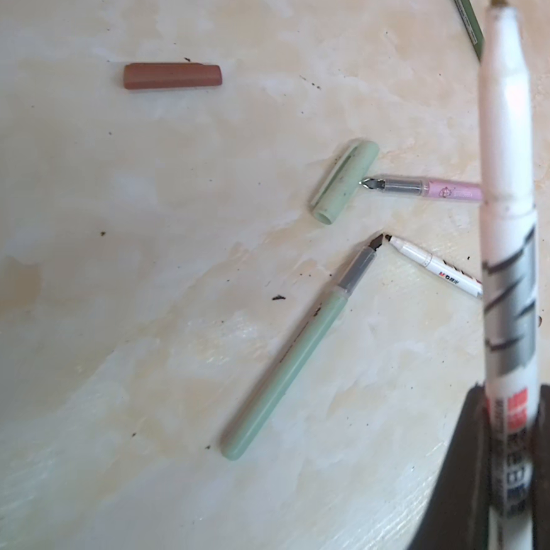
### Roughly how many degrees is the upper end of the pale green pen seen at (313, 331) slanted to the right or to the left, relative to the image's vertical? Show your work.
Ends: upper (380, 234); lower (225, 456)
Result: 35 deg right

